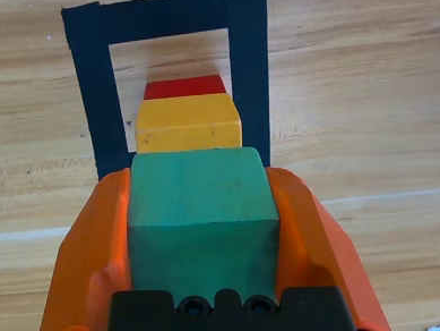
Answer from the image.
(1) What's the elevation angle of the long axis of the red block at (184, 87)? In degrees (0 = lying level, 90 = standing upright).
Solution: 1°
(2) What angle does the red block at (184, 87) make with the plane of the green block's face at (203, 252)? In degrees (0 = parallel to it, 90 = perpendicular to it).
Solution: 1°
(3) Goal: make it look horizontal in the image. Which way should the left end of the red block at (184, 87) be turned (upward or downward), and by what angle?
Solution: Turn it 6° up
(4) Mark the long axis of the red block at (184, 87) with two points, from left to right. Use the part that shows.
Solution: (143, 91) and (224, 82)
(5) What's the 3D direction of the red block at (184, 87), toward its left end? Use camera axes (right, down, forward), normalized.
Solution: (-0.99, 0.10, -0.03)
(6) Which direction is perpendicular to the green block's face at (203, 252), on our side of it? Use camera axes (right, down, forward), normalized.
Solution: (0.09, 0.46, -0.88)
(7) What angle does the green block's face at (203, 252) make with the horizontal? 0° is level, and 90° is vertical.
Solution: 0°
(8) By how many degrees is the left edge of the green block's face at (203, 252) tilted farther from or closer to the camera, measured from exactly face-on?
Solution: 4° closer
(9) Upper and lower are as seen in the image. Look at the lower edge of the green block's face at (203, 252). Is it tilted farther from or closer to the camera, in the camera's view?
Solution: Farther
